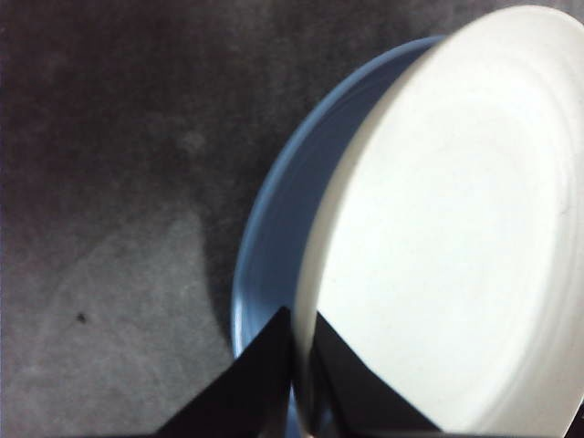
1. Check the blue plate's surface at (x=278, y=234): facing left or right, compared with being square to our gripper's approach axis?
right
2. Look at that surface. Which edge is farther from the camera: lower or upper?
lower
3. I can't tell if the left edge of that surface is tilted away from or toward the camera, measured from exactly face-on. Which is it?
toward
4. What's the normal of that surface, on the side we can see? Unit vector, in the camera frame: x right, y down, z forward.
x=0.42, y=0.19, z=-0.89
